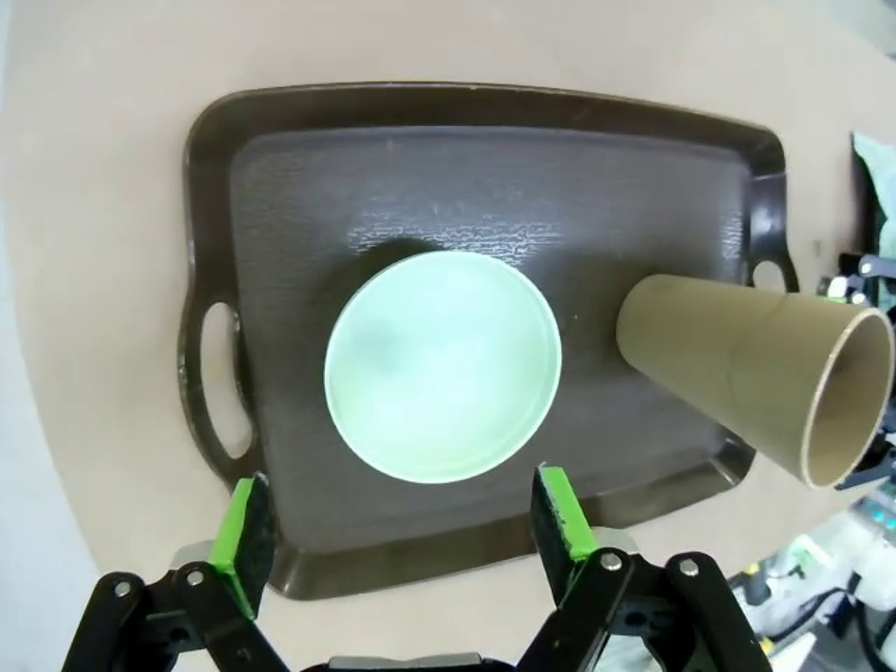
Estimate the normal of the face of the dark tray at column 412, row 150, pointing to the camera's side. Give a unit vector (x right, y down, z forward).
x=0.28, y=0.24, z=-0.93

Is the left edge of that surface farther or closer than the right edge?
closer

